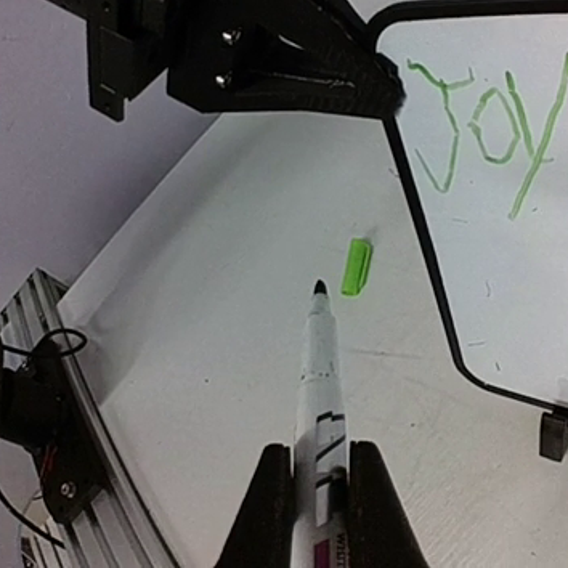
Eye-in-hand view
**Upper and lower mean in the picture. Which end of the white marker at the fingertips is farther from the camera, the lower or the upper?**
upper

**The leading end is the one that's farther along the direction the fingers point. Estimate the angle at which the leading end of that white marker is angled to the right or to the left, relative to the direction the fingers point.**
0 degrees

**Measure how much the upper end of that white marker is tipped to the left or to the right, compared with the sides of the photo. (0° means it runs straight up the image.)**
0 degrees

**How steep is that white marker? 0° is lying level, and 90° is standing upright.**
22 degrees

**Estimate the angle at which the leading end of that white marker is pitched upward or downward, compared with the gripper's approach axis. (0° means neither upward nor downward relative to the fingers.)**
down by 2 degrees

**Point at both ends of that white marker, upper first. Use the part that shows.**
<322, 281> and <320, 567>

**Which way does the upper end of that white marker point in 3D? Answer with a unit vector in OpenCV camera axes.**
x=0.07, y=-0.57, z=0.82

